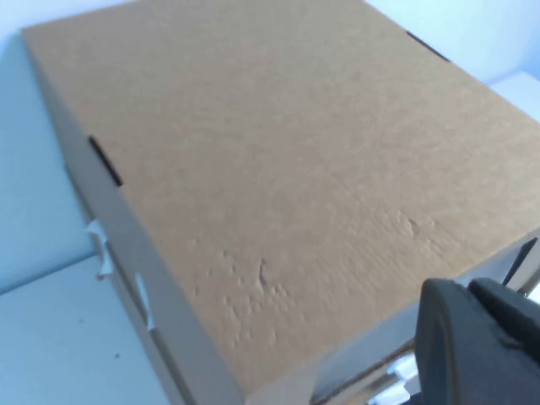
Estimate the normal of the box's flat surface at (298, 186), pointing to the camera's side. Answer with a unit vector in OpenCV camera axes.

x=0.06, y=-0.65, z=-0.76

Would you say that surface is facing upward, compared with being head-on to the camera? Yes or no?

yes

